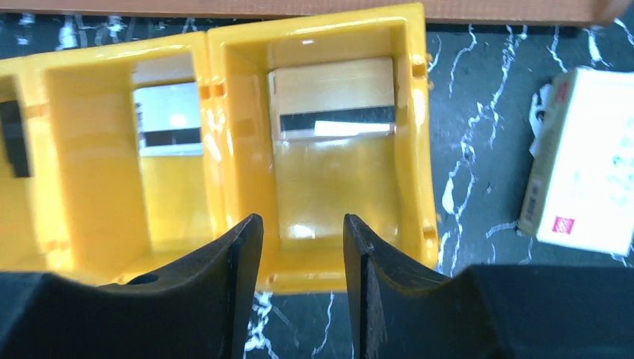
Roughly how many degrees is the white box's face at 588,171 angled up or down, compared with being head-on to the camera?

6° down.

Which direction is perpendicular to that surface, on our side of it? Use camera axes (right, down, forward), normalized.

[-0.18, 0.11, -0.98]

